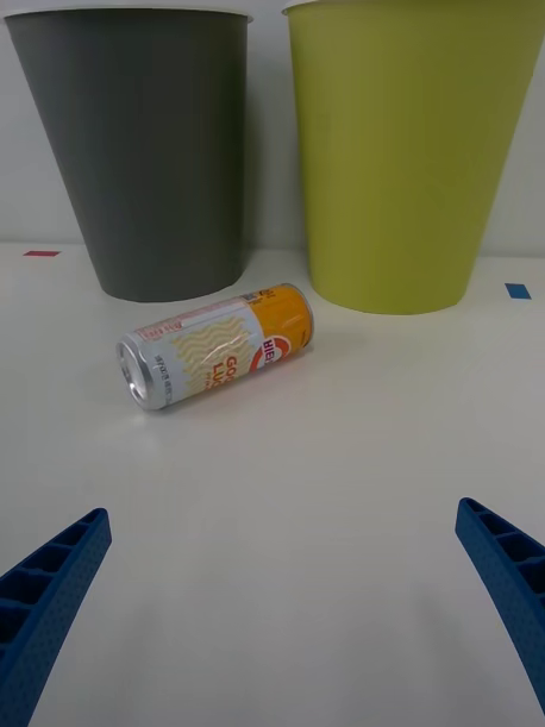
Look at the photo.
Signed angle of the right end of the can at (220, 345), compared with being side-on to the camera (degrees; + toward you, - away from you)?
-22
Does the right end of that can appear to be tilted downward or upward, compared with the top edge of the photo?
Up
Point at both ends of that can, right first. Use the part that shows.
(310, 309) and (126, 382)
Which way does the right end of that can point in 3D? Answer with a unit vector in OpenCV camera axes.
(0.82, -0.36, 0.44)
